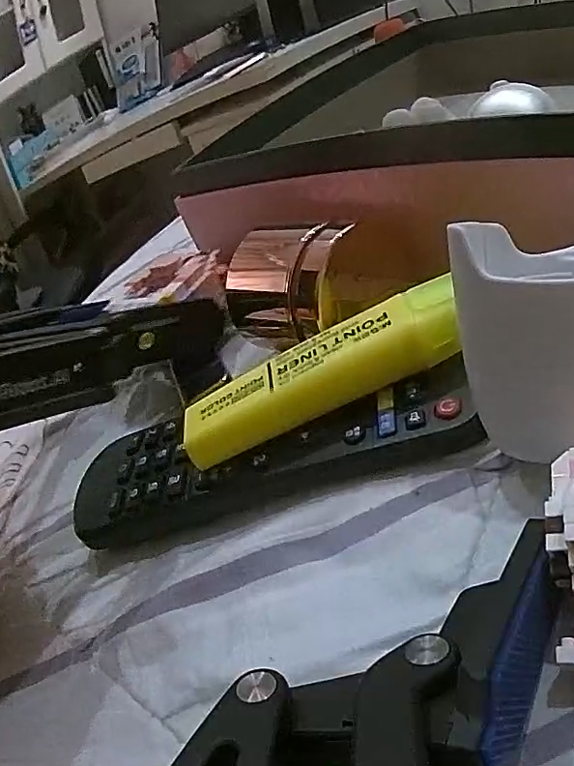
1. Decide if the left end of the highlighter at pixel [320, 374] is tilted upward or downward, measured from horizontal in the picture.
Down.
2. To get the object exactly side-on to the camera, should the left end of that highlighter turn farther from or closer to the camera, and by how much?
Turn it closer to the camera by 8°.
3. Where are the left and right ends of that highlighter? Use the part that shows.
[185, 450] and [462, 305]
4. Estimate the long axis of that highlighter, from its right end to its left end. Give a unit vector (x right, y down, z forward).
(-0.88, 0.43, 0.19)
